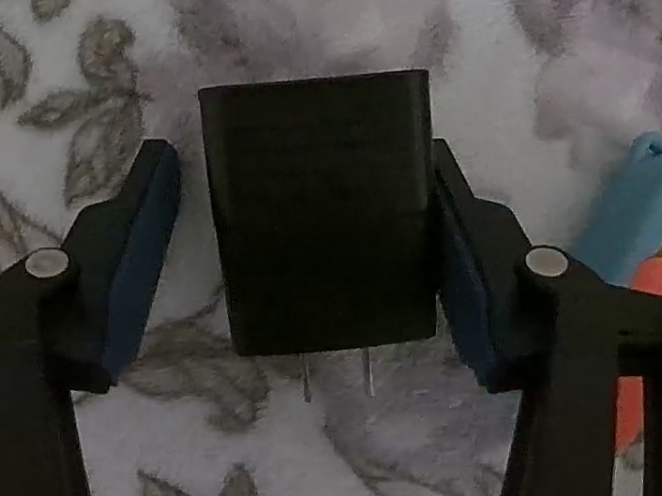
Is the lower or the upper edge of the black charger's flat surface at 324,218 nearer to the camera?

the upper edge

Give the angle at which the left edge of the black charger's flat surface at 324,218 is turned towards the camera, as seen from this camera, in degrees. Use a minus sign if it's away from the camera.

1

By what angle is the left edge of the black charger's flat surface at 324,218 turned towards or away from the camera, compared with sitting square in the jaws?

3 degrees away from the camera

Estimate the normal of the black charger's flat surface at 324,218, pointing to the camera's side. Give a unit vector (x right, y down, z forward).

(0.03, 0.36, -0.93)

